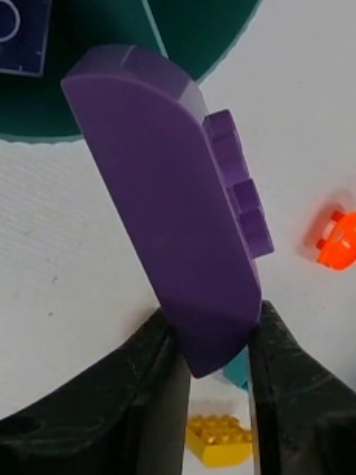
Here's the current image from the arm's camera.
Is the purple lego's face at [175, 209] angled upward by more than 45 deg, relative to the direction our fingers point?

No

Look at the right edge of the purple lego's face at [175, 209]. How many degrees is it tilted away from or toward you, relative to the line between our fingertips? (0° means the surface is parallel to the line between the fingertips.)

Toward me by 1 deg

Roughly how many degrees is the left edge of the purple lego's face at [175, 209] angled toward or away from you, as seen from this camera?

Away from me by 7 deg

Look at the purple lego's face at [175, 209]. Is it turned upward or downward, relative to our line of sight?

Downward

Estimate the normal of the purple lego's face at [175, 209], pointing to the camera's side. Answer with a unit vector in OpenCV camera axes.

x=-0.12, y=0.42, z=-0.90

